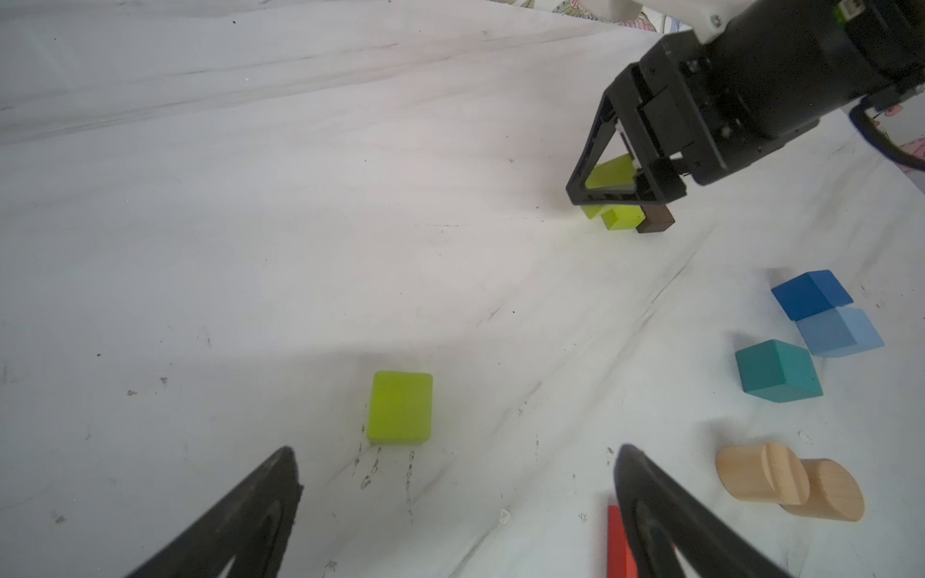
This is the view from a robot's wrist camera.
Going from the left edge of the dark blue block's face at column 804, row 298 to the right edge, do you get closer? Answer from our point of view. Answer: yep
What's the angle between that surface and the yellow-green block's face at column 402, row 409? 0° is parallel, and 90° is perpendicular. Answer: 87 deg
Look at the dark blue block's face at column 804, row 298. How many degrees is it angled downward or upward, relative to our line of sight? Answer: down by 6 deg
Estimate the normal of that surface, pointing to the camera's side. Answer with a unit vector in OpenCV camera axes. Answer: x=-0.94, y=0.08, z=-0.33
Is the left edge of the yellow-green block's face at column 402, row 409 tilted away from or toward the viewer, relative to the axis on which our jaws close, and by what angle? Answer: toward by 11 deg
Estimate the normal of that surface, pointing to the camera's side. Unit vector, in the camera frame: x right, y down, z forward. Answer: x=0.22, y=-0.43, z=-0.87
